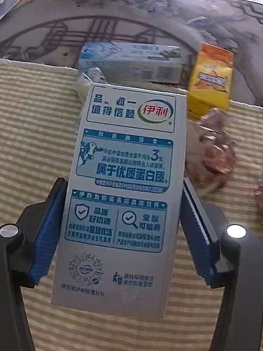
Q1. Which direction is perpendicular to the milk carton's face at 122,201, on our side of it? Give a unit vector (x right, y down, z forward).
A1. [0.05, -0.15, -0.99]

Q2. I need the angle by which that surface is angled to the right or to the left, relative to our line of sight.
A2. to the right by 1°

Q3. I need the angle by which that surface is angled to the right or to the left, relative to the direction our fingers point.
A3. 0°

